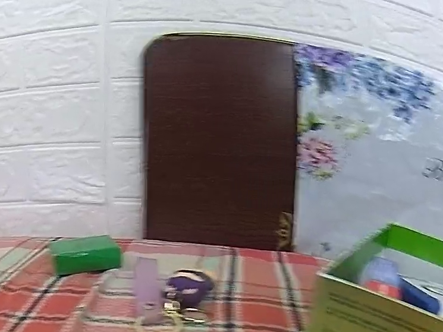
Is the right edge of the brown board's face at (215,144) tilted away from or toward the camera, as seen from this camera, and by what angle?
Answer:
3° toward.
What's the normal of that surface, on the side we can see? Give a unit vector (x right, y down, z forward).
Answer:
(-0.04, 0.04, -1.00)
